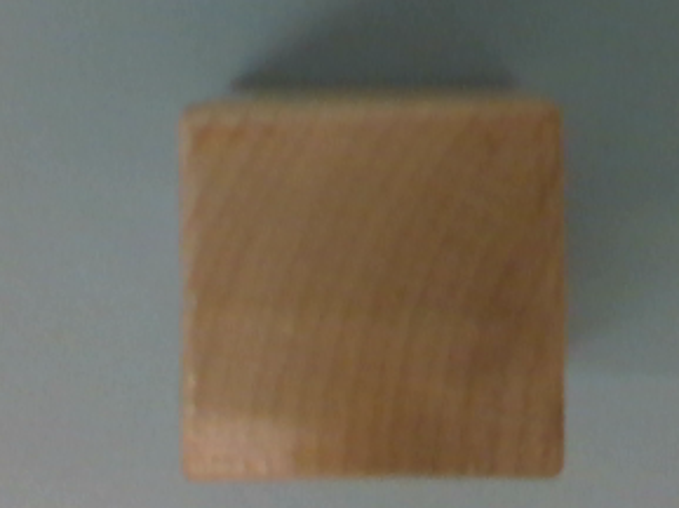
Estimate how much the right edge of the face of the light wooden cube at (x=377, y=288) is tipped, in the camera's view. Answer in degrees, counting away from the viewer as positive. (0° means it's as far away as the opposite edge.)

0

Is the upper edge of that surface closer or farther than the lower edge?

closer

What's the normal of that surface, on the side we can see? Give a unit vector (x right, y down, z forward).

(-0.03, 0.17, -0.99)

